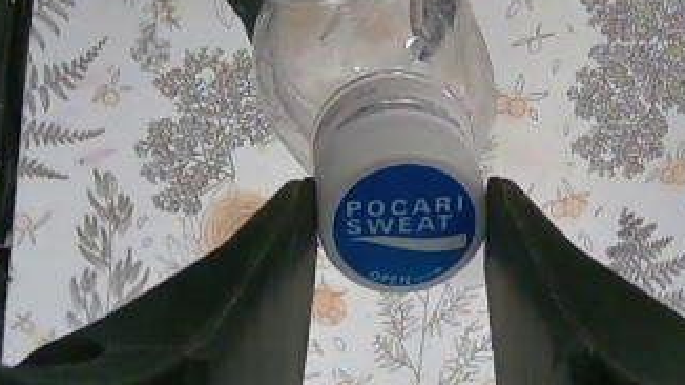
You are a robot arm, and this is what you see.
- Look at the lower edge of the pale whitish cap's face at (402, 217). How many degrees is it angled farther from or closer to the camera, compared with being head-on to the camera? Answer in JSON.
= {"direction": "farther", "degrees": 24}
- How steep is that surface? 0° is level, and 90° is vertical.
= 5 degrees.
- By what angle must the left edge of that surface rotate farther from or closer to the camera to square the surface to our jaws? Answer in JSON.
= {"turn": "farther", "degrees": 6}
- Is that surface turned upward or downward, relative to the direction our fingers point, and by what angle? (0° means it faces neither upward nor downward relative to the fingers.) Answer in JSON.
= {"direction": "up", "degrees": 35}
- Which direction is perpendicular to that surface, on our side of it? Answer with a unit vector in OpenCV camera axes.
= (0.03, 0.37, -0.93)
